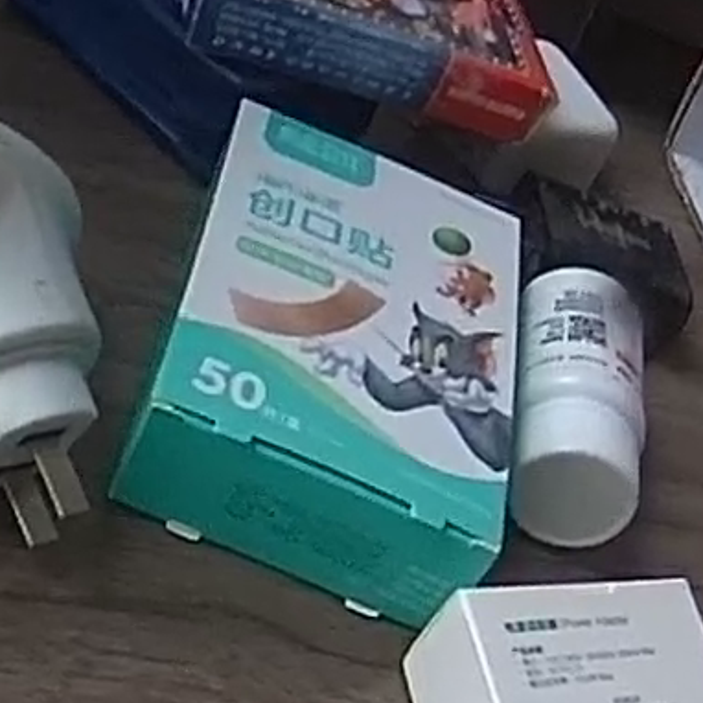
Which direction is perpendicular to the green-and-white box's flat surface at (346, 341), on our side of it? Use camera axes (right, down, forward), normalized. x=0.39, y=-0.65, z=-0.65
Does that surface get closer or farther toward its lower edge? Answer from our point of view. closer
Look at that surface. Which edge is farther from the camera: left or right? the right edge
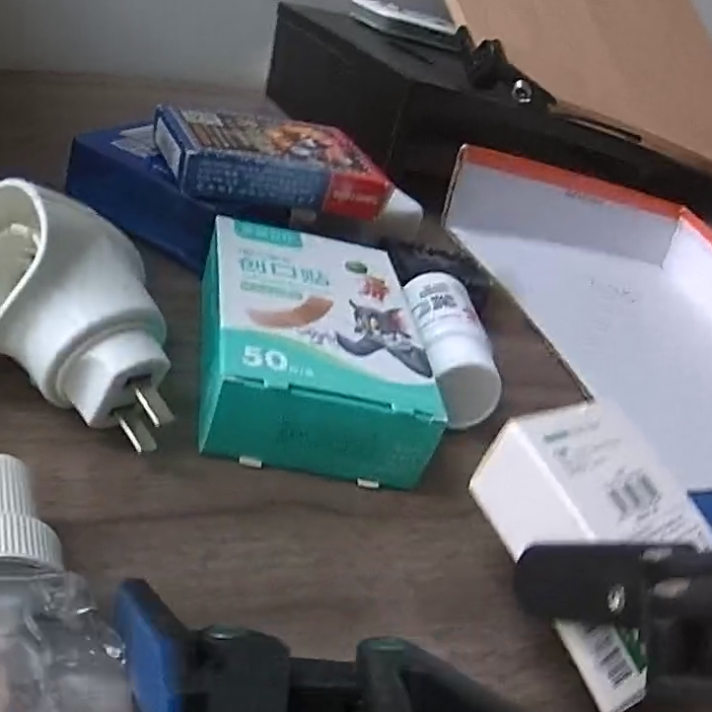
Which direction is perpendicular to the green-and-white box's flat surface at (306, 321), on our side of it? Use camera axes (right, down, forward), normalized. x=0.32, y=-0.79, z=-0.53
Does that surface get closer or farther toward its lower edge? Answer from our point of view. closer
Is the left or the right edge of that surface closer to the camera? the left edge
